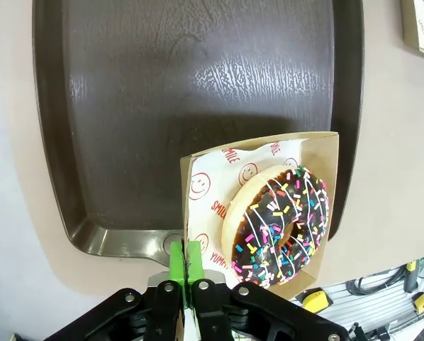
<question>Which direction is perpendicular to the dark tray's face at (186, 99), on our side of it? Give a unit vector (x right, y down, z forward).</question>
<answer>(0.08, 0.38, -0.92)</answer>
